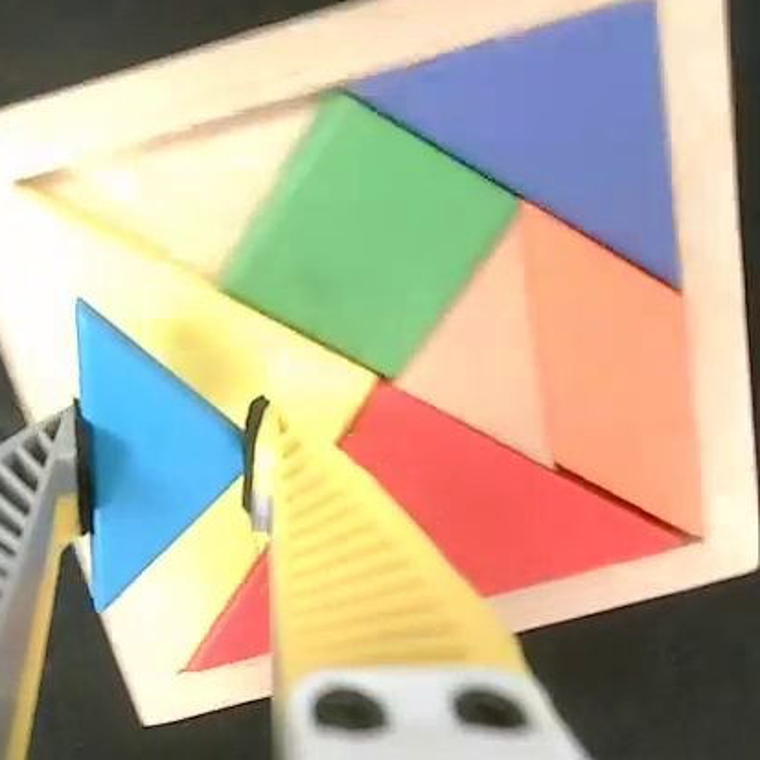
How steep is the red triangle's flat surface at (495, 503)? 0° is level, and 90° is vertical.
2°.
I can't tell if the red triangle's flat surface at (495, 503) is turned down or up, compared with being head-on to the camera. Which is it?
Down.
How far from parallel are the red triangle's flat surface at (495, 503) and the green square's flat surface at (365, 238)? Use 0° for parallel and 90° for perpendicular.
1°.
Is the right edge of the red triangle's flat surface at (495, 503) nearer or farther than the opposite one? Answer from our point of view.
Farther.
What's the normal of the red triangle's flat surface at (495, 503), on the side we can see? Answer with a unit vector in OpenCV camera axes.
(0.27, 0.40, -0.88)
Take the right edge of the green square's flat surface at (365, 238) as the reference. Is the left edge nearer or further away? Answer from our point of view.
Nearer.
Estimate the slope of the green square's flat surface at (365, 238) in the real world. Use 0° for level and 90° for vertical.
1°.
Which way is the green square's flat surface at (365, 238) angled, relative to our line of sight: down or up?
Down.
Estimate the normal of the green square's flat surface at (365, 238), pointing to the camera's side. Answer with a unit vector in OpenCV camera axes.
(0.27, 0.38, -0.89)
